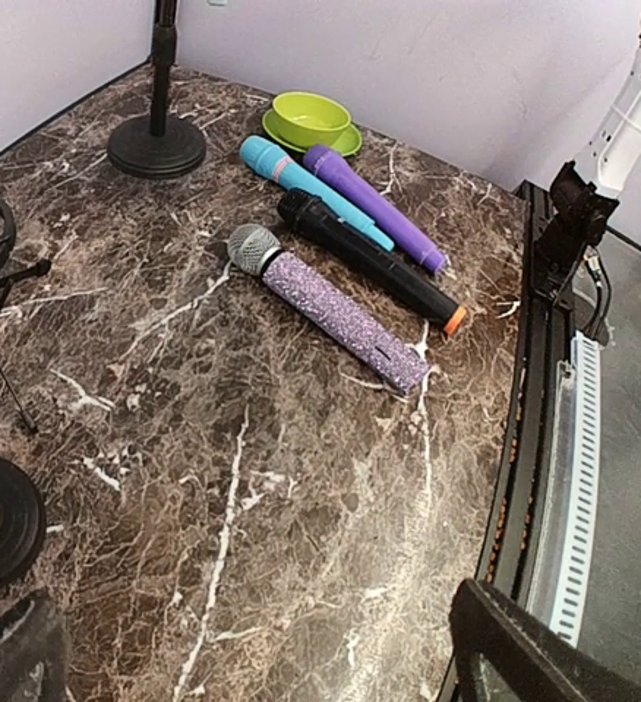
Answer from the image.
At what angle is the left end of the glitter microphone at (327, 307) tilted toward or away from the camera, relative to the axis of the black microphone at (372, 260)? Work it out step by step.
Ends: left (233, 233); right (419, 383)
Axis, right to left (right, down, forward): x=-0.76, y=-0.63, z=0.15
Other ends: left (281, 199); right (460, 326)
Other axis, right to left: x=-0.79, y=-0.60, z=0.13
Result: Away from the camera by 2 degrees.
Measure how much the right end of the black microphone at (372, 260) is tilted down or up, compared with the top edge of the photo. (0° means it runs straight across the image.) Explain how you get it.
Ends: right (460, 326); left (281, 199)
Result: Down by 35 degrees.
